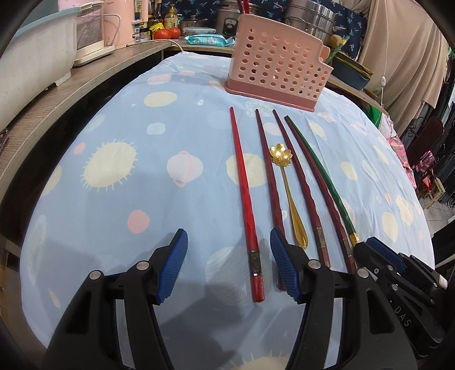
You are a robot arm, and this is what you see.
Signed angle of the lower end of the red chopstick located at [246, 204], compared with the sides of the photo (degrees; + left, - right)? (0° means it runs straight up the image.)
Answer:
-8
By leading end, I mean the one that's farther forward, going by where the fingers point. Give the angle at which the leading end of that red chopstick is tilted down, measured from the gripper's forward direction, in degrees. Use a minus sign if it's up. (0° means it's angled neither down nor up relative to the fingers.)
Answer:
-39
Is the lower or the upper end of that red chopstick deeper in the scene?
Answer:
upper
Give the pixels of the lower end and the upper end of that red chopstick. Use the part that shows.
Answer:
[259, 302] and [230, 107]
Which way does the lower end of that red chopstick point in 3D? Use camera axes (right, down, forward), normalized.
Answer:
x=0.07, y=0.81, z=-0.58
